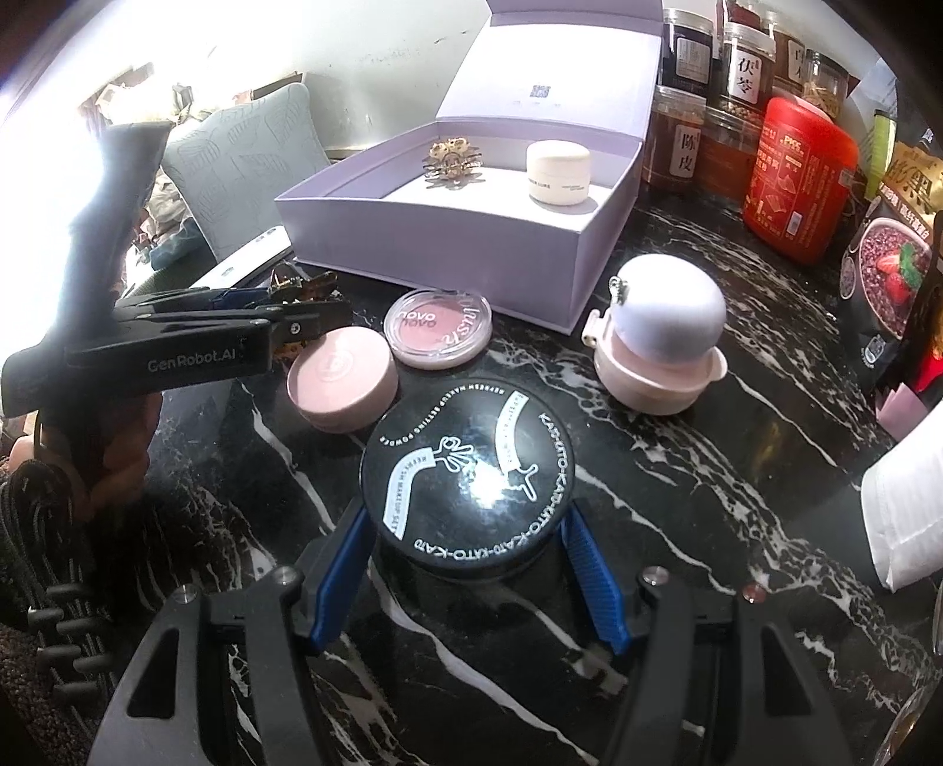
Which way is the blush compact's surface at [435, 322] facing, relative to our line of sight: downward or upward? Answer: Upward
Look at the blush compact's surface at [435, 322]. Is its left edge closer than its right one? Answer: No
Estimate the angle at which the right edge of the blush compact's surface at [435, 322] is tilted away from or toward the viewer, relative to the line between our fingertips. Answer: Toward the viewer by 7°
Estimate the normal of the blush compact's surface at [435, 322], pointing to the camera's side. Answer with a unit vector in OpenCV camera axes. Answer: x=-0.11, y=-0.62, z=-0.78
